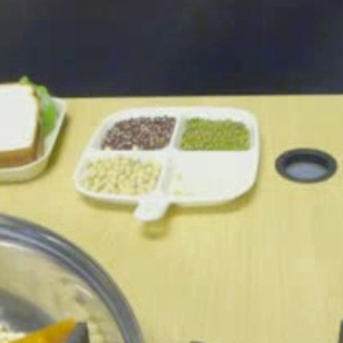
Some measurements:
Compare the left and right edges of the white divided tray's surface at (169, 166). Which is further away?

Left

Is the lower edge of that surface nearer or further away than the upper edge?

Nearer

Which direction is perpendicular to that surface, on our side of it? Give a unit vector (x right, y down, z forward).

[-0.11, -0.80, -0.58]

